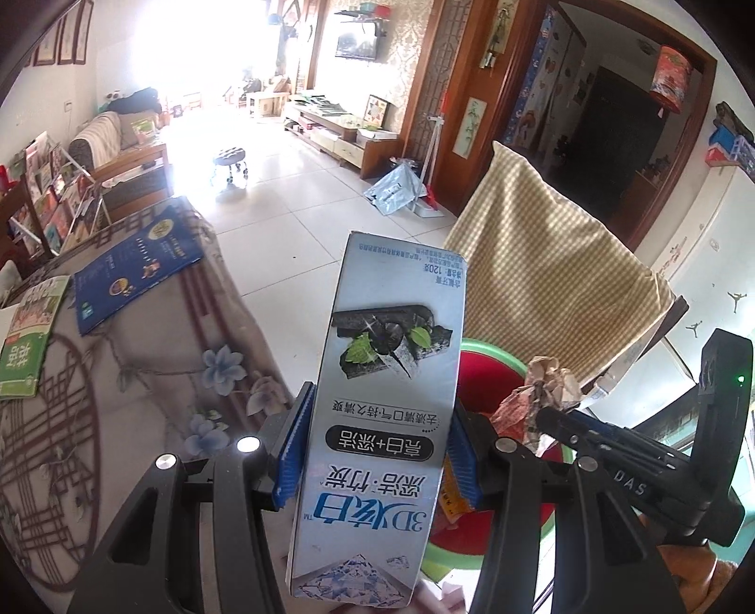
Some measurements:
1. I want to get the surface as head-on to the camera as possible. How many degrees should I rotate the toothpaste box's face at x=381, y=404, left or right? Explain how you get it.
Normal (right, down, forward): (0.10, -0.31, -0.95)
Result: turn it left by 6°
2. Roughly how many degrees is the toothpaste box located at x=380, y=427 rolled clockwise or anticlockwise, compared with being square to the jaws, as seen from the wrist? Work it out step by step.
Ends: upper x=414, y=240; lower x=340, y=607
Axis, lower to upper (right, down, forward): (0.19, -0.93, 0.33)
Fingers: (-0.01, -0.23, 0.97)
Result: clockwise by 13°
